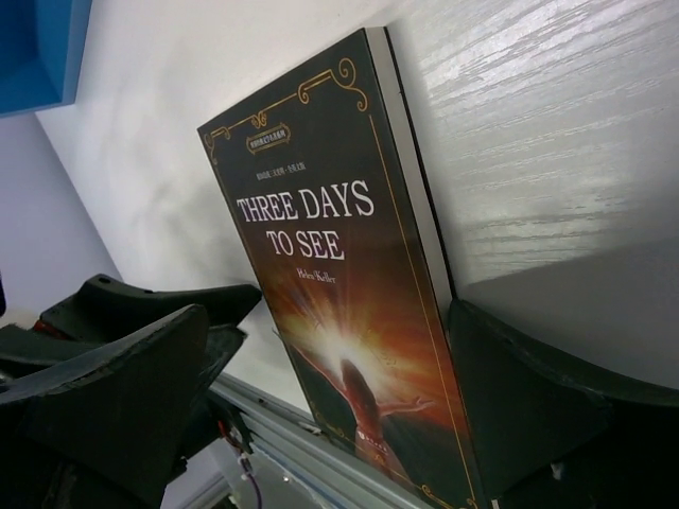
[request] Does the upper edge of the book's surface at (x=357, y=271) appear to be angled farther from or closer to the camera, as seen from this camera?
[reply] Closer.
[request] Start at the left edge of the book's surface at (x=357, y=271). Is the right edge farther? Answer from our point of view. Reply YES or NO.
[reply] NO
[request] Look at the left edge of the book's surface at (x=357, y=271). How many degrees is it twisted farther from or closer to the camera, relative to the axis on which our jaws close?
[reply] 48 degrees farther.
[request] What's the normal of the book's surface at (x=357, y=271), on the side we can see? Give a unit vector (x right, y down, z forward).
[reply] [-0.74, 0.41, -0.53]
